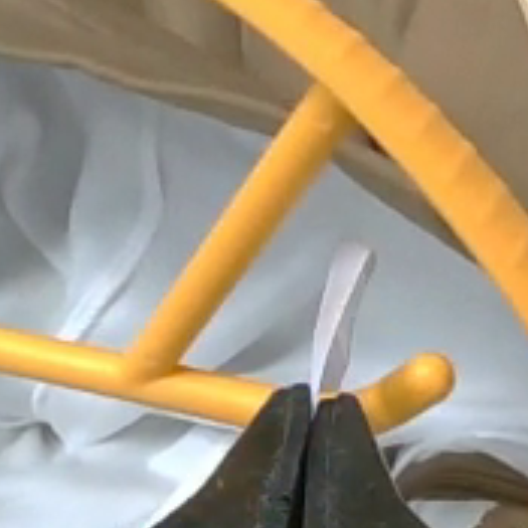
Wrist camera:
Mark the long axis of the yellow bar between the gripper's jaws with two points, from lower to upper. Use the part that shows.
133,380 and 343,102

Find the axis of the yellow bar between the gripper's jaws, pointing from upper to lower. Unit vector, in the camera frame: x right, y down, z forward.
(-0.48, 0.60, 0.64)

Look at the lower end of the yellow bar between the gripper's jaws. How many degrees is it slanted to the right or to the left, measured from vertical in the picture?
37° left

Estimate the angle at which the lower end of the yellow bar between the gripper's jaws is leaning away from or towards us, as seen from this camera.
41° away

